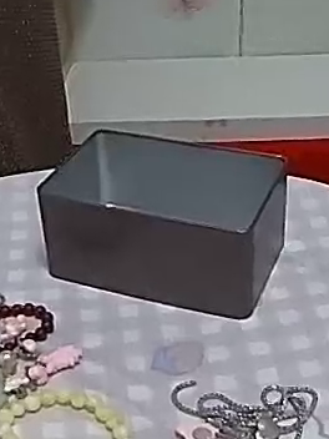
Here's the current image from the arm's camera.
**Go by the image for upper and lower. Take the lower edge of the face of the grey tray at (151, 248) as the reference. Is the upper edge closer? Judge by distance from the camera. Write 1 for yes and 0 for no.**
1

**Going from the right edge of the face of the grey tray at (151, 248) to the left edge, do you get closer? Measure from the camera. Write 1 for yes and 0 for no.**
0

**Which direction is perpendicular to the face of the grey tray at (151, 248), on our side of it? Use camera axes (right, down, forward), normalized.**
(-0.37, 0.52, -0.77)

